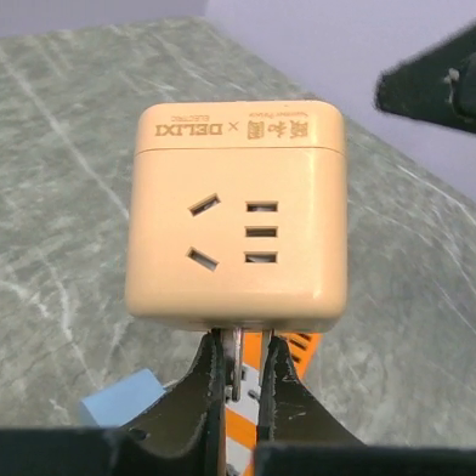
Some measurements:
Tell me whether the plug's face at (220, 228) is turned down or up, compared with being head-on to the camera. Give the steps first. Normal (right, down, forward): x=-0.13, y=-0.27, z=-0.95
Result: up
